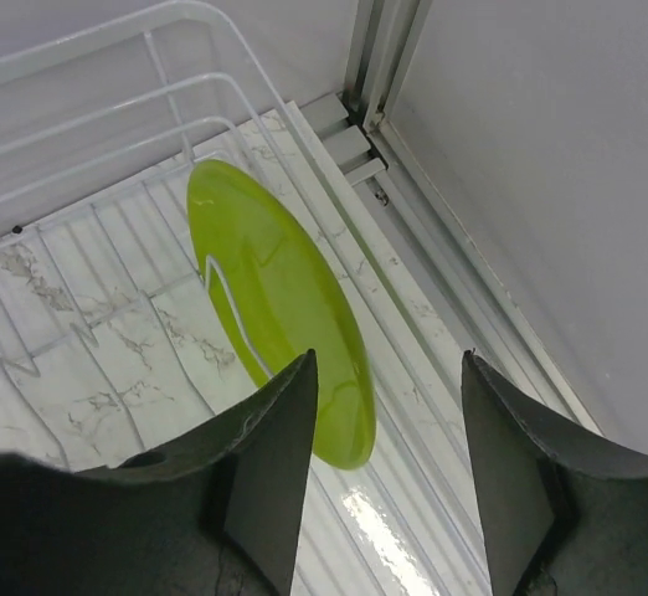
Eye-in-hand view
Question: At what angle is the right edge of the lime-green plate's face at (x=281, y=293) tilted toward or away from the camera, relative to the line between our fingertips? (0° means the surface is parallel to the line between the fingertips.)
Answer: 44 degrees toward

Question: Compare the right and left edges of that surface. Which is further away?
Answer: Left

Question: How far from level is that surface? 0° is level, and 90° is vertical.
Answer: 70 degrees

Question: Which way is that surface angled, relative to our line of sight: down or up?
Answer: Down

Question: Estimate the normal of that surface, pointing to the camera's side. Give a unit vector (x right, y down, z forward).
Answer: x=-0.77, y=0.39, z=-0.50

